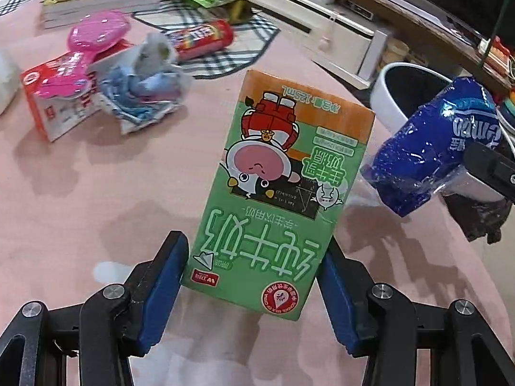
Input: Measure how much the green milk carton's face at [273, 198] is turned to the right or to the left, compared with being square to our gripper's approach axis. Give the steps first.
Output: Normal (right, down, forward): [-0.08, 0.14, -0.99]
Fingers: [-0.05, -0.37, 0.93]
Result: 7° left
